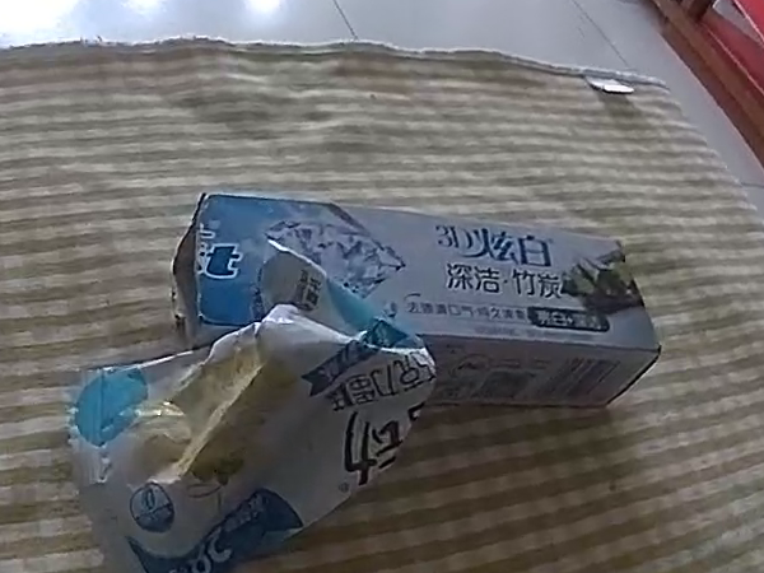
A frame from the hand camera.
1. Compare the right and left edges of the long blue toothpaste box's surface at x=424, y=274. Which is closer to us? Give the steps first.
Normal (right, down, forward): x=0.32, y=-0.60, z=-0.73
Result: left
